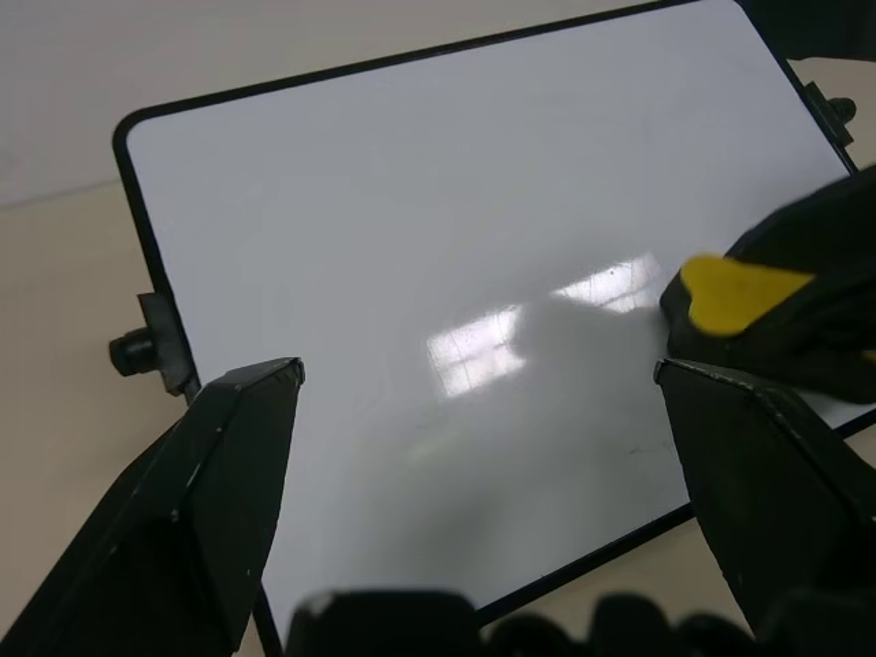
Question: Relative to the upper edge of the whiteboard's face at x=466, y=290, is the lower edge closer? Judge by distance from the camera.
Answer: yes

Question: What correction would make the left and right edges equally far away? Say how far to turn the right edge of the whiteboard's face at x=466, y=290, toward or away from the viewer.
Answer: turn it toward the viewer by 10°

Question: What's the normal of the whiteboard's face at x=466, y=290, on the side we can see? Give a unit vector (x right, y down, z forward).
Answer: [0.11, -0.29, -0.95]

